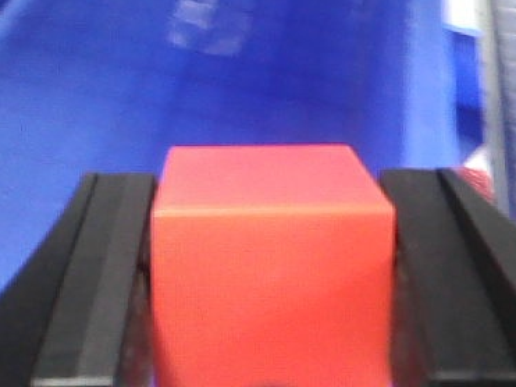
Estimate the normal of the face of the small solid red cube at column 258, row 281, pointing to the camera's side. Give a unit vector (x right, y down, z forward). x=0.05, y=0.51, z=-0.86
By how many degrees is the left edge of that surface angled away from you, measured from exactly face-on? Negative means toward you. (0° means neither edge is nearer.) -4
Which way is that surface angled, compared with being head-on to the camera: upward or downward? Down.
